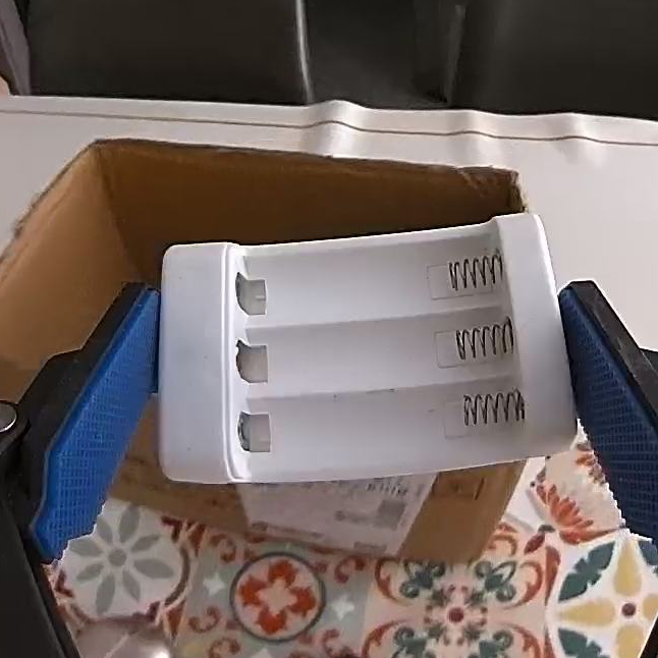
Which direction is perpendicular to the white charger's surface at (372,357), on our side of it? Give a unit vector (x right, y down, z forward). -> (-0.13, -0.24, -0.96)
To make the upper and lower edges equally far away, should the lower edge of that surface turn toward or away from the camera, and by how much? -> turn it away from the camera by 11°
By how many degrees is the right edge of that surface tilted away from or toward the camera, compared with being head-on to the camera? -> toward the camera by 4°
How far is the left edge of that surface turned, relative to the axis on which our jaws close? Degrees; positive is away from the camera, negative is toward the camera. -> 5
